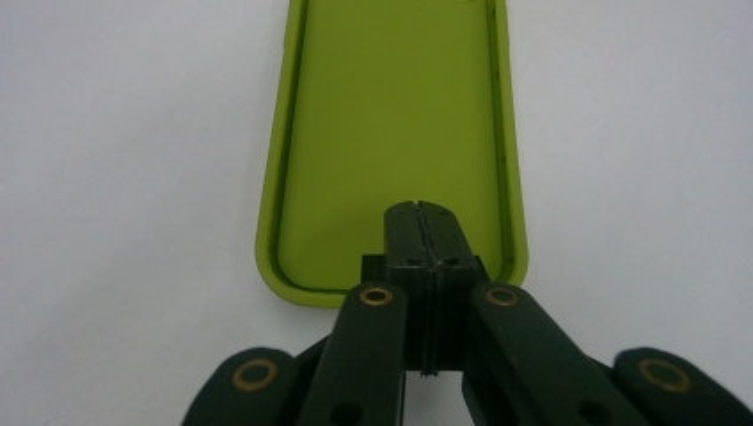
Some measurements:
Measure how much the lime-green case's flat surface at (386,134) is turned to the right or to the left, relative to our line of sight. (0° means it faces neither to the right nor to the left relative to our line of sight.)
3° to the right
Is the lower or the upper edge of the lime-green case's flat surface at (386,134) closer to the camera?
The lower edge
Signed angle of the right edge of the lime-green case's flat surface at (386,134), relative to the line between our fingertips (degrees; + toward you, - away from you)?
-1
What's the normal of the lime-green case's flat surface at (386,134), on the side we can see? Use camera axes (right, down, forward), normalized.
[0.02, -0.30, -0.95]
